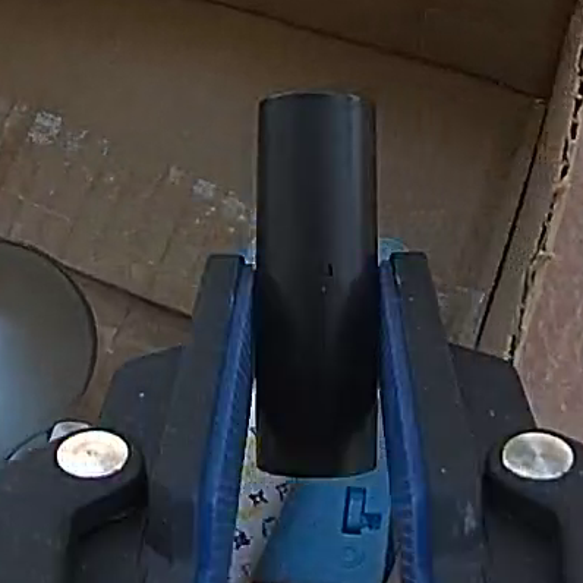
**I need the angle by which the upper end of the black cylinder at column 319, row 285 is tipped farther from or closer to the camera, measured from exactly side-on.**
2° closer to the camera

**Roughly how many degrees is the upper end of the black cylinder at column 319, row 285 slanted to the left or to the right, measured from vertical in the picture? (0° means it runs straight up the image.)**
1° to the right

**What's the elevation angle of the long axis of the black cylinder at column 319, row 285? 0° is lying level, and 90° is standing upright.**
15°

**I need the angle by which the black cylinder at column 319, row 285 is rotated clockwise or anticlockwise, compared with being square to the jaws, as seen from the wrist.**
1° clockwise

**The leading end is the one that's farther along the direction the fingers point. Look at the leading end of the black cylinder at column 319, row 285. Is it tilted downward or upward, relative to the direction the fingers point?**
Upward

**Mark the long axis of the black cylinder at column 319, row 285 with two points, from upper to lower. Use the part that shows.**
column 321, row 91 and column 316, row 478

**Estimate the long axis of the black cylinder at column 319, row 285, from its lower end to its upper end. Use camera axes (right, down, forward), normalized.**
x=0.02, y=-1.00, z=-0.03

